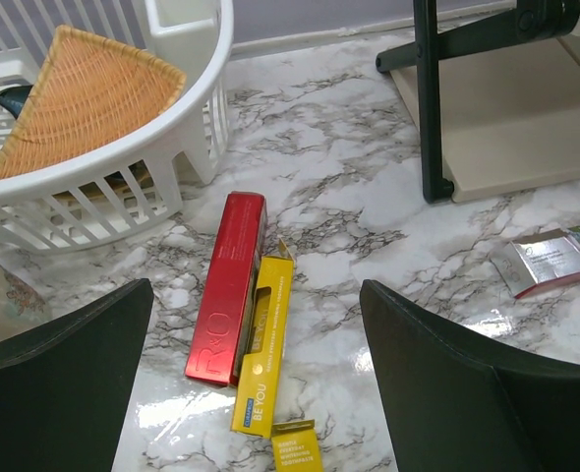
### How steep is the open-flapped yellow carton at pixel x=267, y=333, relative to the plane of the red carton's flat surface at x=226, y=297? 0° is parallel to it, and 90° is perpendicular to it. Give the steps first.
Ends: upper x=281, y=242; lower x=250, y=434
Axis, lower to upper (right, down, forward): [0.13, -0.89, 0.44]
Other normal: [0.01, -0.43, -0.90]
Result: 1 degree

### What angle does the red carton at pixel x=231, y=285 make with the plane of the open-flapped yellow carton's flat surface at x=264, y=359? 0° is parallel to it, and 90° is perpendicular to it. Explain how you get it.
Ends: lower x=212, y=383; upper x=248, y=192
Axis, upper to lower (right, down, forward): [-0.12, 0.89, -0.43]
Other normal: [0.02, -0.43, -0.90]
Result: 0 degrees

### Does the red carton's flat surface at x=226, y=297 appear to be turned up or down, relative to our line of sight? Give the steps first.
Normal (right, down, forward): [0.01, -0.43, -0.90]
Result: up

